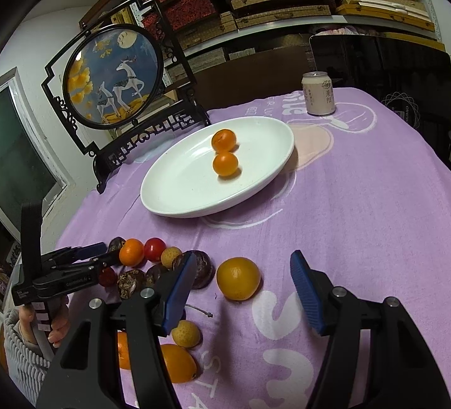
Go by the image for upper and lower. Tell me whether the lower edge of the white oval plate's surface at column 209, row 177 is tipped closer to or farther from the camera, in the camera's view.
closer to the camera

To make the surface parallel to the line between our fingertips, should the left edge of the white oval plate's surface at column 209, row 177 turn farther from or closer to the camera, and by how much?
turn it 17 degrees closer to the camera

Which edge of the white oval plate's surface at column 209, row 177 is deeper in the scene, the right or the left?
the left edge

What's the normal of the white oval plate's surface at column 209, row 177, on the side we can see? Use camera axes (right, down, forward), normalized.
x=-0.36, y=-0.68, z=-0.64

